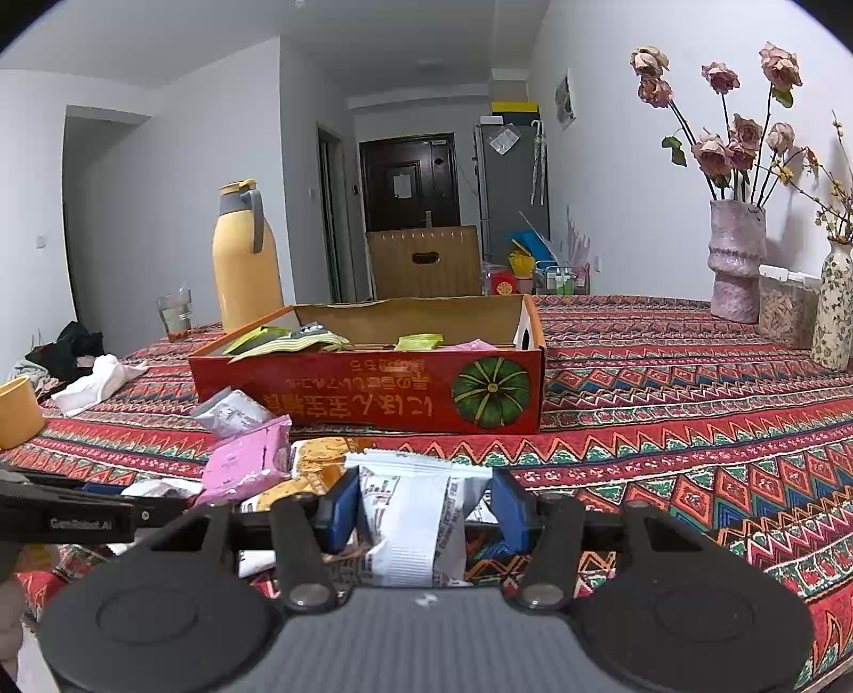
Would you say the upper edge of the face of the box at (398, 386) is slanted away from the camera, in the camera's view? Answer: no
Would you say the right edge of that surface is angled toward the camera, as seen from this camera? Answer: yes
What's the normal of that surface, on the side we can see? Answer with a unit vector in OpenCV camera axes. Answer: x=-0.18, y=0.35, z=-0.92
